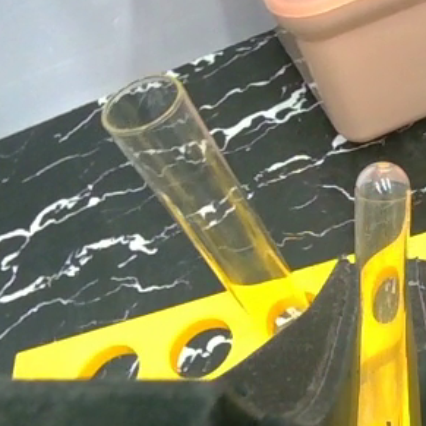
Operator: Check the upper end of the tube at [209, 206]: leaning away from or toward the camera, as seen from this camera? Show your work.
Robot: Ends: upper [129, 84]; lower [286, 321]
Axis, lower to upper (right, down, forward): x=-0.37, y=-0.58, z=-0.73
Result: Toward the camera
